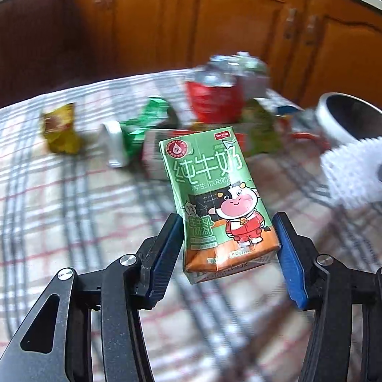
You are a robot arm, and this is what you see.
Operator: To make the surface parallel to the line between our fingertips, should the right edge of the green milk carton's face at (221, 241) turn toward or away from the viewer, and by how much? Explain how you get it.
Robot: Normal (right, down, forward): (-0.12, -0.47, -0.87)
Line between the fingertips: (0.99, 0.01, -0.14)
Result: 0°
